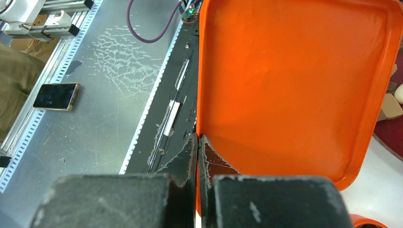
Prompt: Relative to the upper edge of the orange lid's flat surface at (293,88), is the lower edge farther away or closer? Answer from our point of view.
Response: farther away

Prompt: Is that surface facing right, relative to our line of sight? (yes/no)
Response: yes

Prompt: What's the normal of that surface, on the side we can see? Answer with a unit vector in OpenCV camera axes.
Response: x=0.26, y=0.33, z=-0.91

